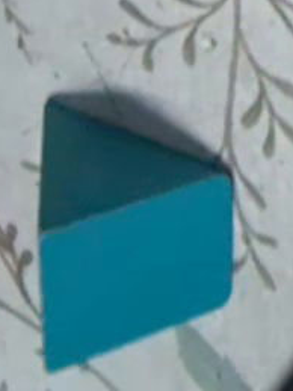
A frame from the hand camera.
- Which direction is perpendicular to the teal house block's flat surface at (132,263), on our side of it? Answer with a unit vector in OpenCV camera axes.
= [0.13, 0.69, -0.71]
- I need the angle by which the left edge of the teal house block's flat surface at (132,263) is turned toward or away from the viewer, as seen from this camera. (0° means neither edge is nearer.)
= 11° toward
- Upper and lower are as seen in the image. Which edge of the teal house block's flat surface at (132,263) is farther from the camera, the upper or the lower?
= lower
